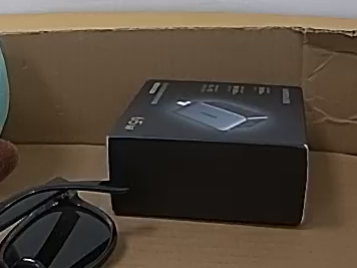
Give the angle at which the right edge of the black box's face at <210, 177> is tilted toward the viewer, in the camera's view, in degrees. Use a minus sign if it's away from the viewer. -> 7
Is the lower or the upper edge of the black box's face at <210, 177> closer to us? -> the upper edge
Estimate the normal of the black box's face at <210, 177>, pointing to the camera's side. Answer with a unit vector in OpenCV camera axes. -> [-0.16, 0.36, -0.92]
